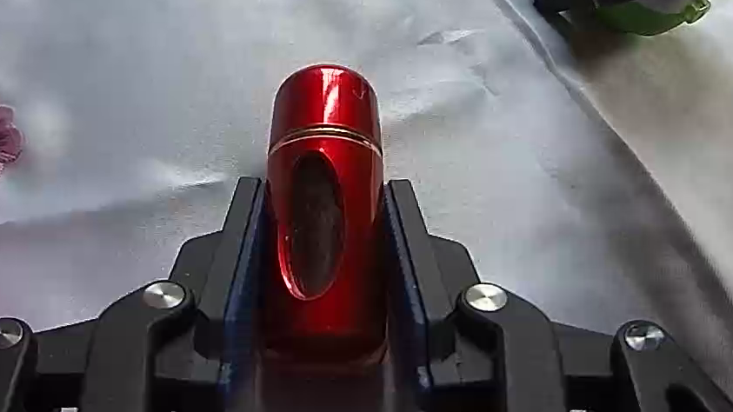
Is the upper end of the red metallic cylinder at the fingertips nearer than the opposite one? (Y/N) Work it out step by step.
Ends: upper x=324, y=64; lower x=323, y=369
Axis, lower to upper (right, down, forward): [-0.04, -0.91, 0.42]
Result: N
